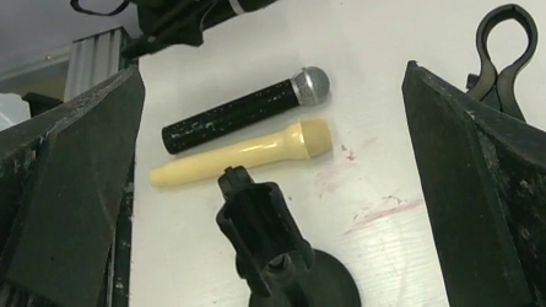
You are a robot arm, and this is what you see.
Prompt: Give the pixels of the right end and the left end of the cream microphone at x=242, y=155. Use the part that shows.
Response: x=329, y=132 and x=149, y=178

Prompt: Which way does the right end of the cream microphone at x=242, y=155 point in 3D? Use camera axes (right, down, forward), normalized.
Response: x=0.95, y=-0.23, z=-0.23

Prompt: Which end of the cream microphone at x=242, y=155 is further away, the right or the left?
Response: left

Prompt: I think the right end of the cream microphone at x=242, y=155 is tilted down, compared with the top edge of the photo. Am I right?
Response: no

